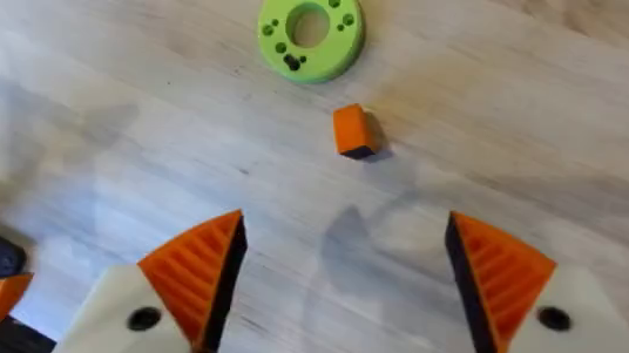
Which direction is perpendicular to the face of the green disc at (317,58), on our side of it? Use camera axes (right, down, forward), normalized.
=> x=-0.22, y=-0.05, z=-0.97
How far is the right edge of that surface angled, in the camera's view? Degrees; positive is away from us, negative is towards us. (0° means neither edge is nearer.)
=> -13
